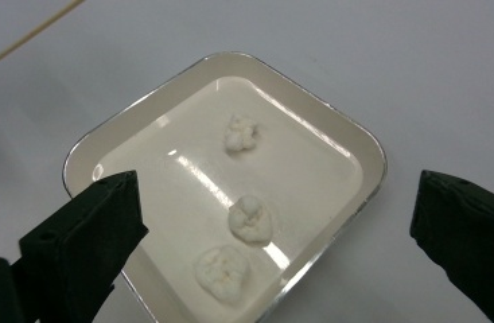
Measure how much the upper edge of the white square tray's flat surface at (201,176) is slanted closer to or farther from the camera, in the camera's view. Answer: 30° farther
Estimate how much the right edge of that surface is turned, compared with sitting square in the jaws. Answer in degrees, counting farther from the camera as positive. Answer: -5
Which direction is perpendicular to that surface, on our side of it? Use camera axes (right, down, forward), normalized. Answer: x=-0.08, y=-0.53, z=-0.84
